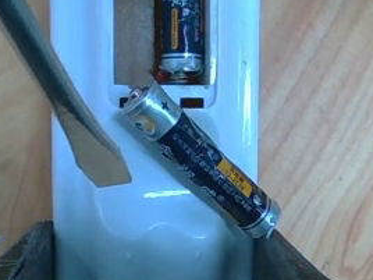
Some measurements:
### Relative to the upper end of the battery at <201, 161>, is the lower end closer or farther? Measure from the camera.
farther

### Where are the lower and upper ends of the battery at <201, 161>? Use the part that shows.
<271, 232> and <131, 91>

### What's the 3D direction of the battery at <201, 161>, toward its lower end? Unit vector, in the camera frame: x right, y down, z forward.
x=0.68, y=0.69, z=0.23

